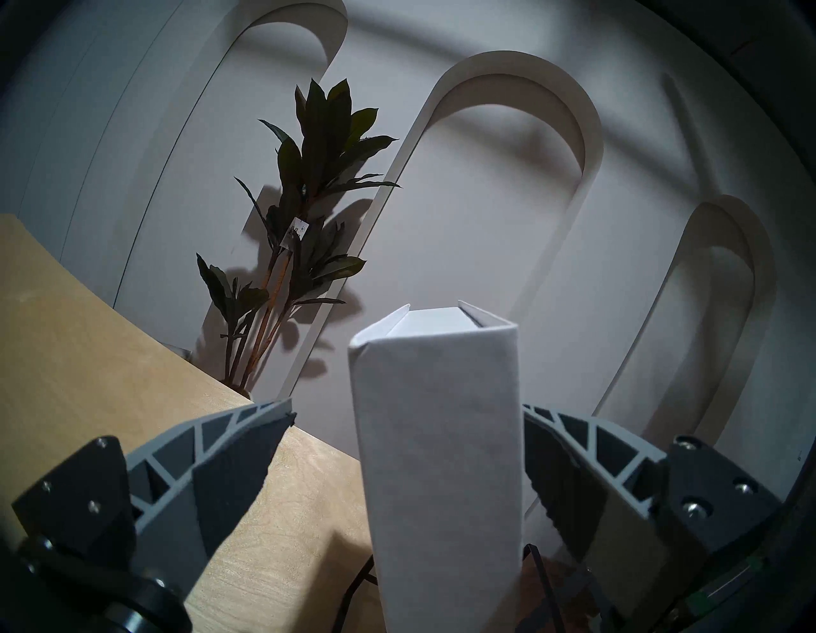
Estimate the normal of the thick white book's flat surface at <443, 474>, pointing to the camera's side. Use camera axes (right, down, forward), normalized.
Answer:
x=-0.10, y=0.07, z=-0.99
